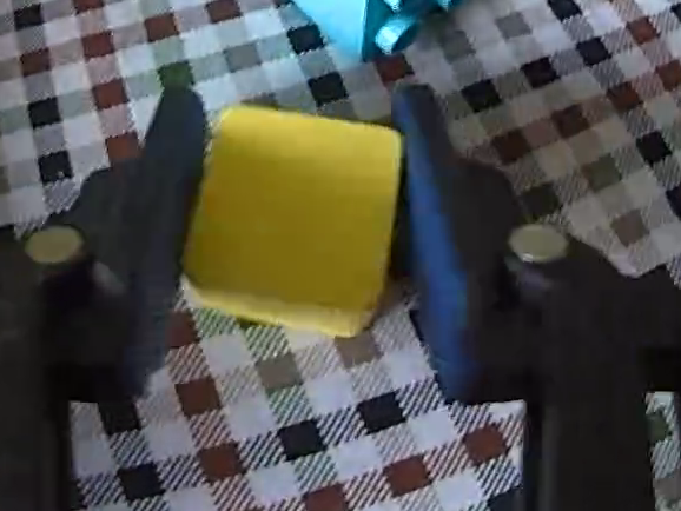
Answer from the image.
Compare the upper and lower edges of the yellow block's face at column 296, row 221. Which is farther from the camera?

the upper edge

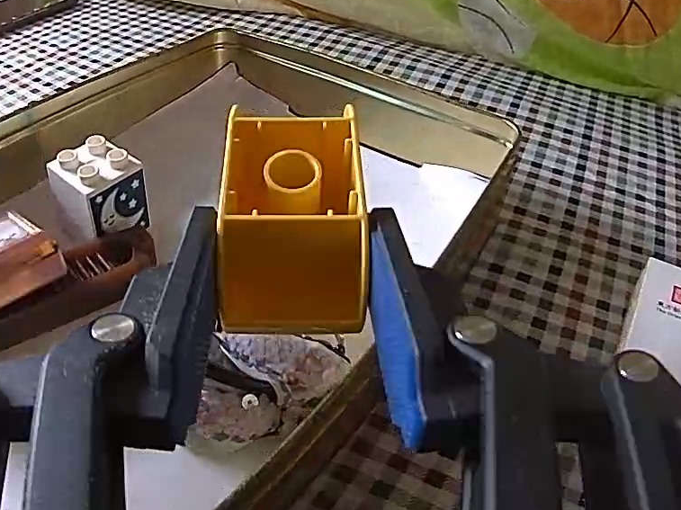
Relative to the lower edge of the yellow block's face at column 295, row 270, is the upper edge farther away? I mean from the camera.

no

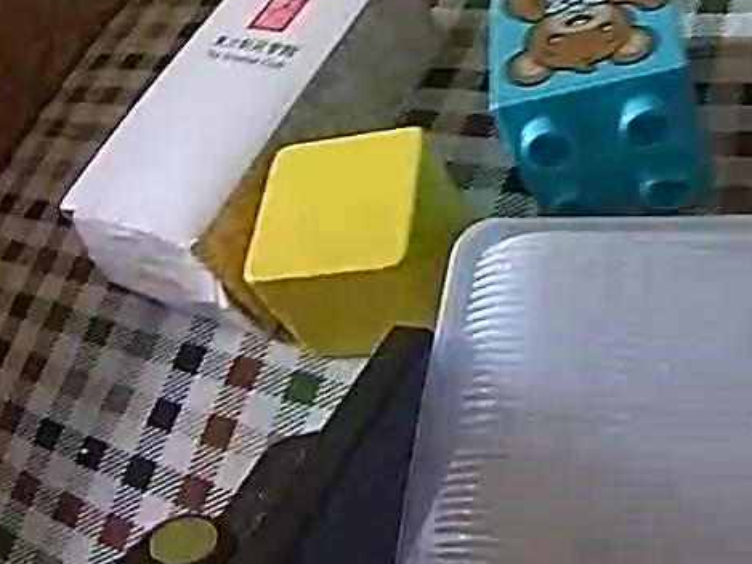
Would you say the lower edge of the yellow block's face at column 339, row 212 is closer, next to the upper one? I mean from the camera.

yes

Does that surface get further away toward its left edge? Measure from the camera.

yes

